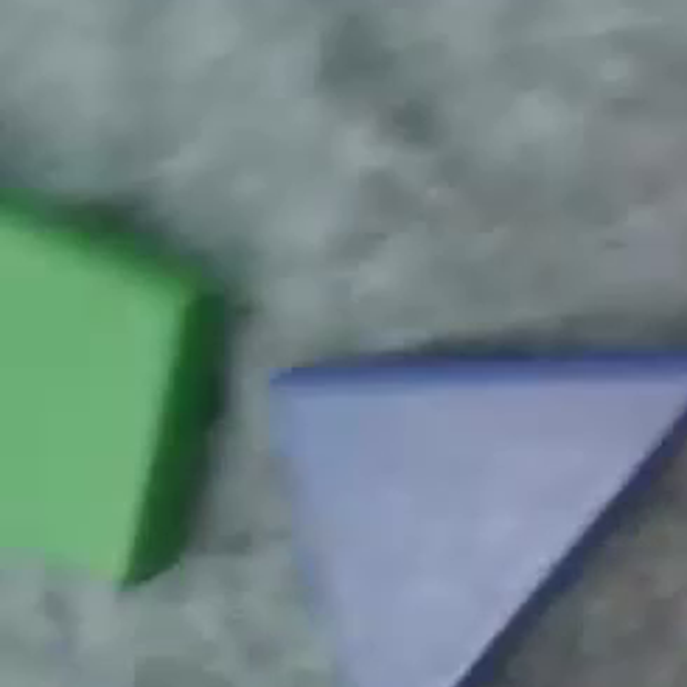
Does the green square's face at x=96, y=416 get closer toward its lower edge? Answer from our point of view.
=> No
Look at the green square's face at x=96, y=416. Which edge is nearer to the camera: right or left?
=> Right
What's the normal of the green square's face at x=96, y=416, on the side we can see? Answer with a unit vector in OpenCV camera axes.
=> x=-0.49, y=0.21, z=-0.85
